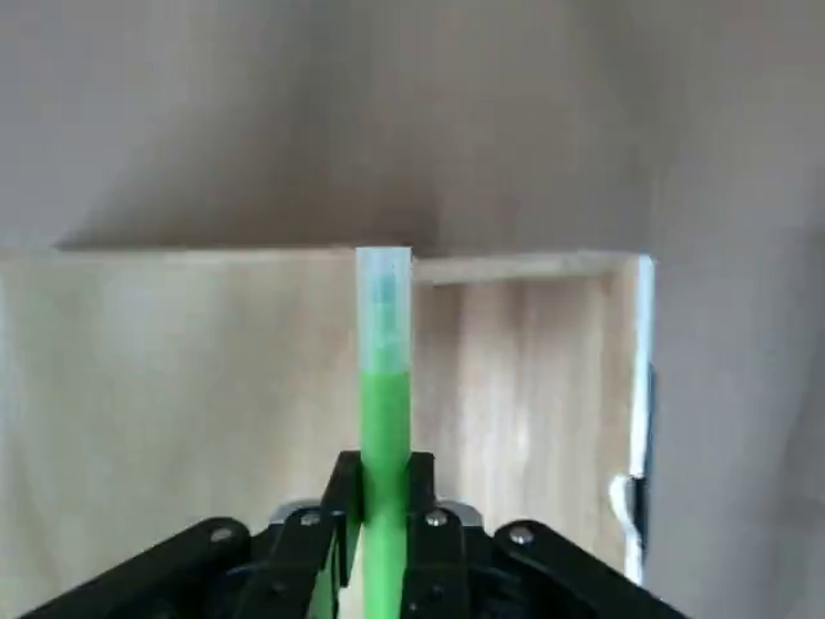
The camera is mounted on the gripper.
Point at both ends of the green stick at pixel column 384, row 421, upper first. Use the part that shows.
column 383, row 248 and column 385, row 618
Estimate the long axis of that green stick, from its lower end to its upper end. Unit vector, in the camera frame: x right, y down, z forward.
(0.00, -1.00, 0.01)
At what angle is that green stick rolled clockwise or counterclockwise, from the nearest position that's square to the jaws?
0°.
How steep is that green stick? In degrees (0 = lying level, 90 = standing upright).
9°.
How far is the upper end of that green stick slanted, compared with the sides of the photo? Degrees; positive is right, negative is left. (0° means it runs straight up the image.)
0
